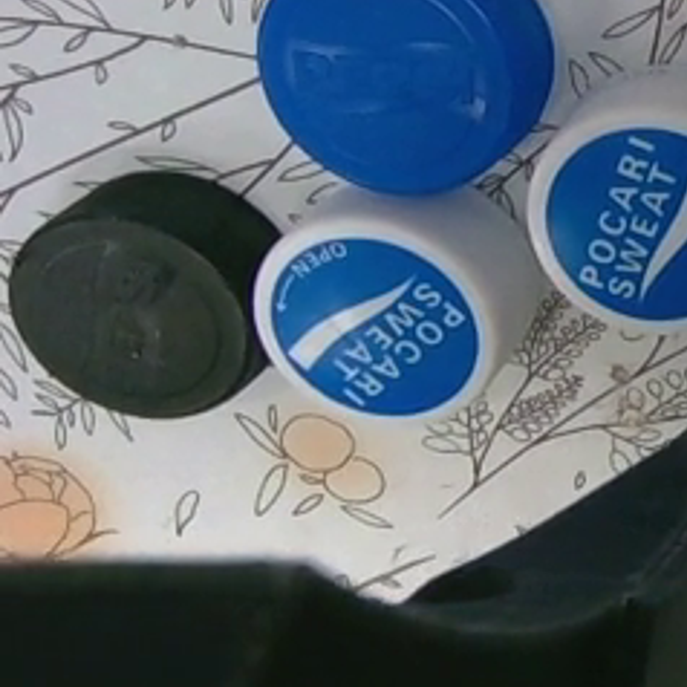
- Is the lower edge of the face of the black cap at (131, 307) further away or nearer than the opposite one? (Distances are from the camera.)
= further away
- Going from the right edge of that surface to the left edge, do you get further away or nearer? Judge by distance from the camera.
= further away
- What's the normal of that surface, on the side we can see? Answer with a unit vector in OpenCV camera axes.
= [-0.39, 0.47, -0.79]
